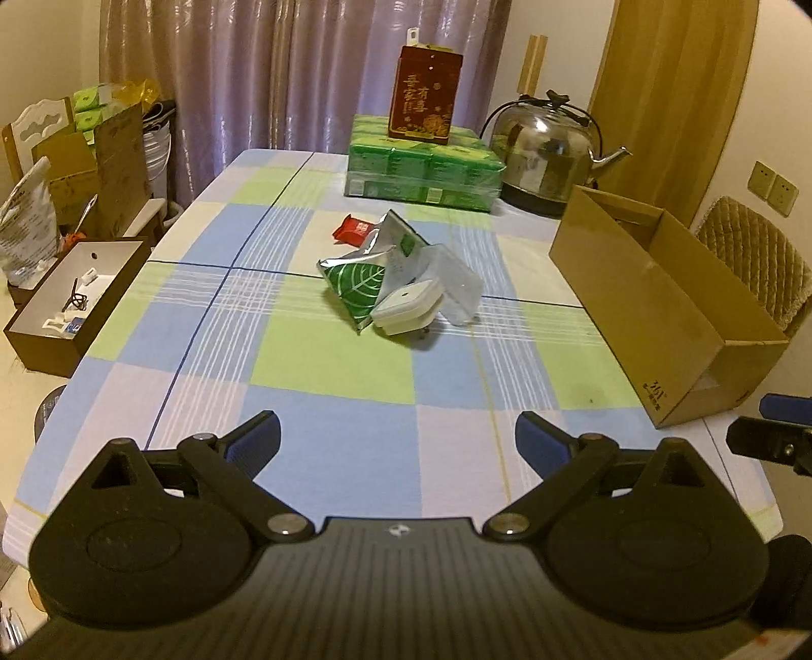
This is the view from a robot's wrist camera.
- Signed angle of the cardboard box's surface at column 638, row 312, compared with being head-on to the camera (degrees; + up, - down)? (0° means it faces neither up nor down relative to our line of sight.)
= 1
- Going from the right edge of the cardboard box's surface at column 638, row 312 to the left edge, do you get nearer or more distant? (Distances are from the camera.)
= more distant
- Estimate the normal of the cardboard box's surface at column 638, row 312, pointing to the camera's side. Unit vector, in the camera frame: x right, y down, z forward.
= (-0.98, 0.00, -0.18)
